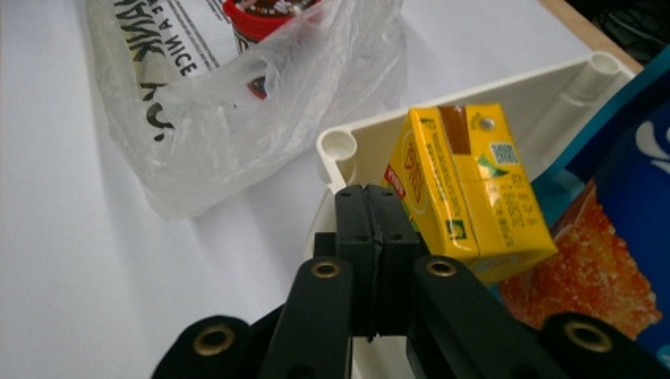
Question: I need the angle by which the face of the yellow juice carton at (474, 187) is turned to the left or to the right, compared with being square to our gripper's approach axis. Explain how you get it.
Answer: Normal (right, down, forward): x=0.02, y=-0.45, z=-0.89
Fingers: x=-0.01, y=-0.29, z=0.96
Result: to the right by 1°

